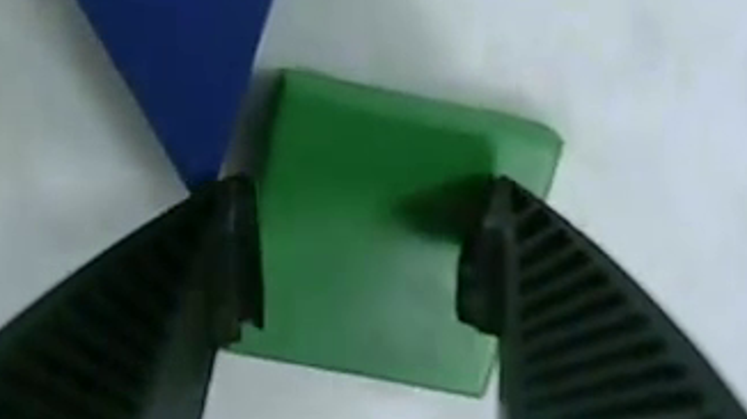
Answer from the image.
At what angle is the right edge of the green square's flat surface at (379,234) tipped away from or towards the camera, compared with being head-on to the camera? Away from the camera by 4 deg
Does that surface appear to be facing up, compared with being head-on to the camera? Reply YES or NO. NO
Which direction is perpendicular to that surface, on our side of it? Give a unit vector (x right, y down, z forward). (0.06, 0.39, -0.92)
